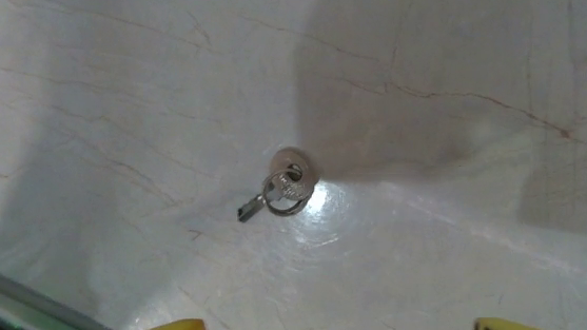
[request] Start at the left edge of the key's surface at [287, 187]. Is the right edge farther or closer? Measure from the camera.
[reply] Closer
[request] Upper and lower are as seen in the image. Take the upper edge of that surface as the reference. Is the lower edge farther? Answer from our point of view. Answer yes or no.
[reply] Yes
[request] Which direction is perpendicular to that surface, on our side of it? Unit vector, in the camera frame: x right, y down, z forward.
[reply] (-0.34, 0.35, -0.87)
